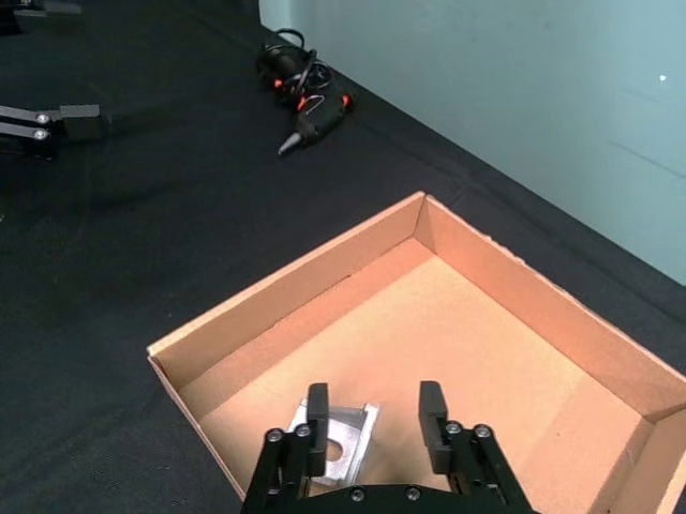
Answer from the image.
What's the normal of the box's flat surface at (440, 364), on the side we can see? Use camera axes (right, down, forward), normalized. (0.11, -0.66, -0.74)
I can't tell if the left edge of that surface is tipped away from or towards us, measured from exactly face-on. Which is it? towards
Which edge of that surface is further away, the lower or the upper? upper
